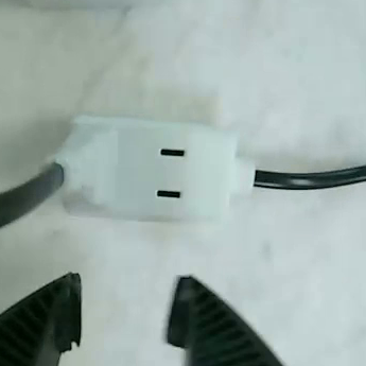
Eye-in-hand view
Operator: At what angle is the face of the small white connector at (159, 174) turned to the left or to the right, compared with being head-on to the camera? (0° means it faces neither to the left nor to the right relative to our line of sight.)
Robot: To the right by 4°.
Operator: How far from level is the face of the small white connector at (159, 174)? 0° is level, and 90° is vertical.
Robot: 1°.
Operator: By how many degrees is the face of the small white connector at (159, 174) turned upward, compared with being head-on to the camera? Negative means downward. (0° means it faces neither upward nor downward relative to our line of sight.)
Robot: -3
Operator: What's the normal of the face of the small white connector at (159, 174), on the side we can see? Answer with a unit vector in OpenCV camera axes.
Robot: x=0.11, y=0.08, z=-0.99
